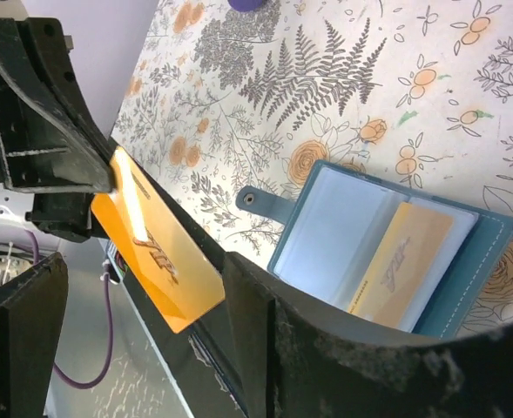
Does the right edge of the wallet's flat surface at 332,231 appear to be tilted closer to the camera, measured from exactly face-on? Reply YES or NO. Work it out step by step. Normal (right, down, forward): [-0.70, -0.19, -0.69]
Result: YES
